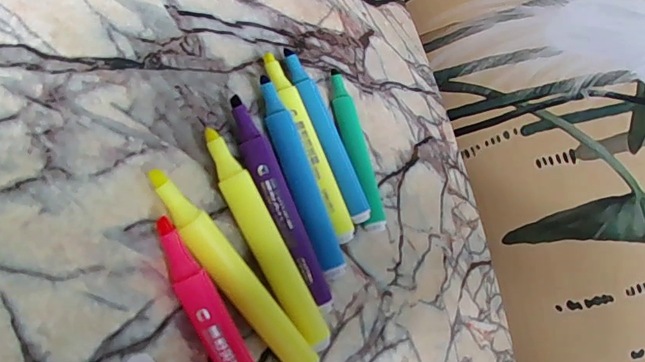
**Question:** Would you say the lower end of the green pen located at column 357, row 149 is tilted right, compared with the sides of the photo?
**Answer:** Yep.

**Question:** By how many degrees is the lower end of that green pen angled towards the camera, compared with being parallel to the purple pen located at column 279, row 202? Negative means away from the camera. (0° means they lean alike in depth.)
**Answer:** 14

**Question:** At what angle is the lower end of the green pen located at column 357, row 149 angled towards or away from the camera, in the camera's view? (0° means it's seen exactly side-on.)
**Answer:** Towards by 18 degrees.

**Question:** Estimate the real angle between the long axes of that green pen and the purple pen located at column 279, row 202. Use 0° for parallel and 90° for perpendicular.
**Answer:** 15 degrees.

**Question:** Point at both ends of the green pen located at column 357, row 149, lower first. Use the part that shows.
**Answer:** column 383, row 229 and column 330, row 71

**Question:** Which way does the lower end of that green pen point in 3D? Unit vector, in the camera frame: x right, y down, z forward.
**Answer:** [0.28, 0.92, -0.26]

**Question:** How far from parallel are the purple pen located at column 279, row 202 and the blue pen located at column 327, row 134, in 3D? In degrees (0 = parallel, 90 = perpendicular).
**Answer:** 3 degrees.

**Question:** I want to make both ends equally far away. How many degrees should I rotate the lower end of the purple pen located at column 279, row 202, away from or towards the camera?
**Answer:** Turn it away from the camera by 1 degree.

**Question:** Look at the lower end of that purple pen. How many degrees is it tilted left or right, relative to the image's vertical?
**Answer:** Right by 24 degrees.

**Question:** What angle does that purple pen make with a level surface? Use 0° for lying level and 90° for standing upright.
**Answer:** 3 degrees.

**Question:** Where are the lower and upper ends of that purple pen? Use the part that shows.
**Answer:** column 327, row 310 and column 232, row 96

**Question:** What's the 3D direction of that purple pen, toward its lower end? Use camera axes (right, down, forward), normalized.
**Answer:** [0.40, 0.92, -0.02]

